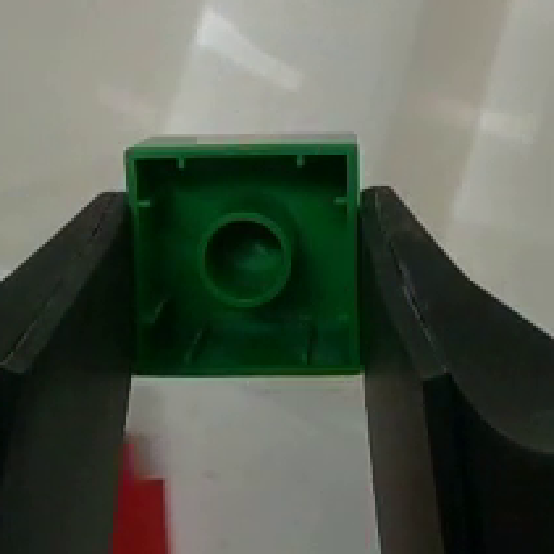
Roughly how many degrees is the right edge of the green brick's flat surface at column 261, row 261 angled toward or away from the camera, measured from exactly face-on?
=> 5° toward the camera
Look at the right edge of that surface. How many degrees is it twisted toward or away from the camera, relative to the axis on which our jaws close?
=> 3° toward the camera
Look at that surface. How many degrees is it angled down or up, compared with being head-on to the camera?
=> 12° down
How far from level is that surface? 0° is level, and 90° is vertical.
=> 29°
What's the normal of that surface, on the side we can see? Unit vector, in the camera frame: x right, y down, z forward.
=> x=-0.07, y=0.22, z=-0.97
